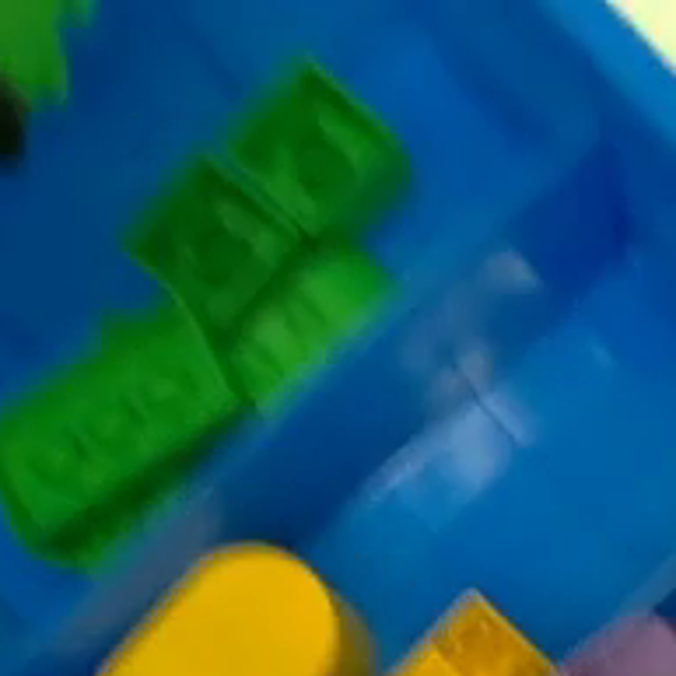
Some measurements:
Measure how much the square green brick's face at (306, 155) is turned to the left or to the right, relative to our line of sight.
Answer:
left by 16°
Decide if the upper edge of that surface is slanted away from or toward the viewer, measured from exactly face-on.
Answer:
away
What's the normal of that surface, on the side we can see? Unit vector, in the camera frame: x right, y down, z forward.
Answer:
(-0.24, -0.37, -0.90)
